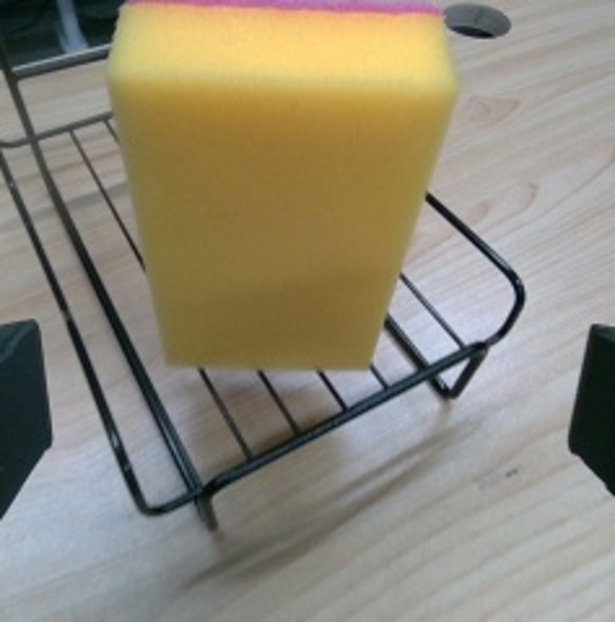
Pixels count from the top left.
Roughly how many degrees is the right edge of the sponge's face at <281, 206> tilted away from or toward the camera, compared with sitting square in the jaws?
0 degrees
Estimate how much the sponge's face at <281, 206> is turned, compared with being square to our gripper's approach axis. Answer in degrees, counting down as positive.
35
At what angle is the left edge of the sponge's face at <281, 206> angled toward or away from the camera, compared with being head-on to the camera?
Toward the camera by 2 degrees
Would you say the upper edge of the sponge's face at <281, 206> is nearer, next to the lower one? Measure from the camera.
Yep
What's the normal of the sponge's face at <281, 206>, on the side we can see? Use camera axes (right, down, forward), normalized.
(0.05, 0.79, -0.61)
